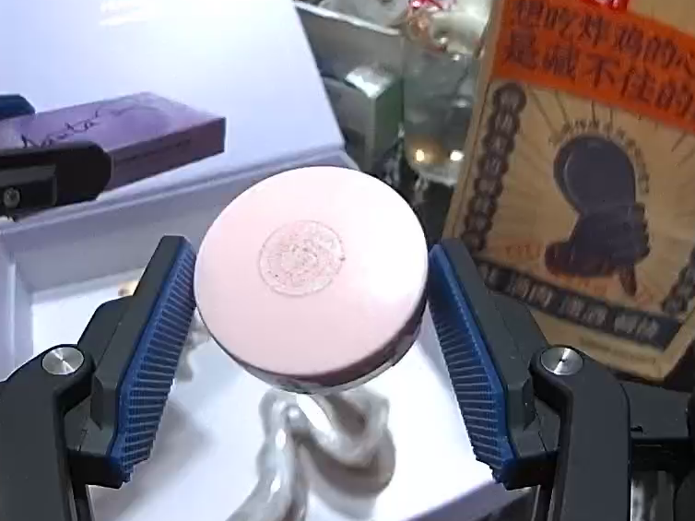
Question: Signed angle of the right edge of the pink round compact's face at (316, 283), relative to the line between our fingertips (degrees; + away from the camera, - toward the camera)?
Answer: -10

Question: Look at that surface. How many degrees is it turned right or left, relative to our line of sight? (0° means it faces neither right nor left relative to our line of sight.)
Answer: 11 deg left.

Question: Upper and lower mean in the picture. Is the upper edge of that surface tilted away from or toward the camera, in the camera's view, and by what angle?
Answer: 25 deg away from the camera.

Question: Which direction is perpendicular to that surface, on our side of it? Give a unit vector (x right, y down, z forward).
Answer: [-0.12, -0.45, -0.89]

